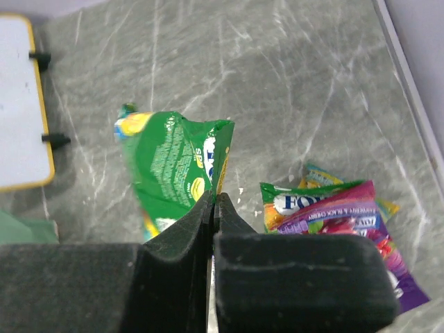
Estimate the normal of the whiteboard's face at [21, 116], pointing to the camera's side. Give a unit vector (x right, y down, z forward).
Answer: [0.39, -0.24, -0.89]
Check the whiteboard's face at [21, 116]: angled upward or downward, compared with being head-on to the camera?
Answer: up
